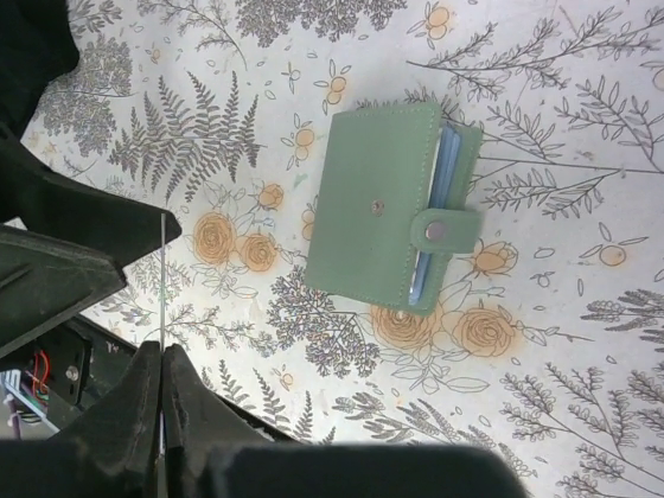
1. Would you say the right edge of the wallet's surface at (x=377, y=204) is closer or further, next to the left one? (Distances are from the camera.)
Closer
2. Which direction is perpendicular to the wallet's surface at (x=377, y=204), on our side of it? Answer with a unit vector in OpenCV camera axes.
[-0.68, -0.04, -0.74]
